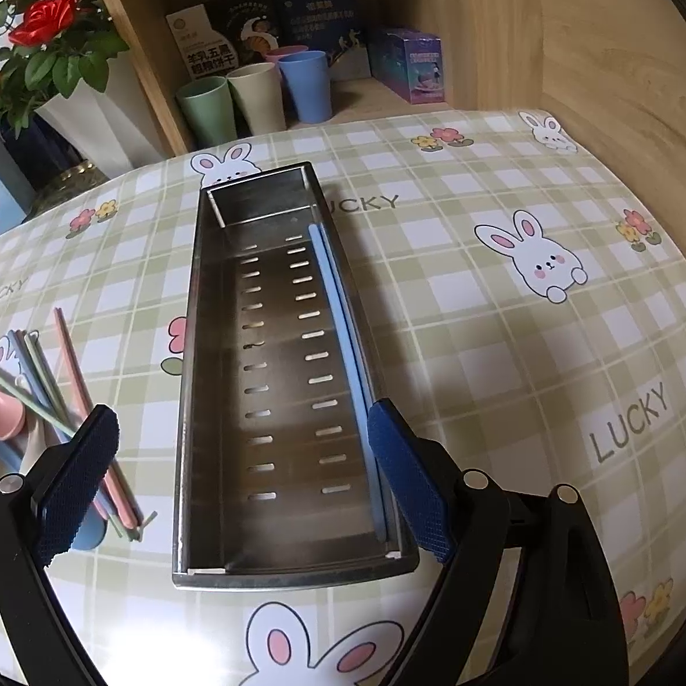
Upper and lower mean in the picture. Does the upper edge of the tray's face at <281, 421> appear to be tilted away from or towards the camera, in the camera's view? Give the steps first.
Normal (right, down, forward): (-0.06, -0.55, -0.84)
Result: away
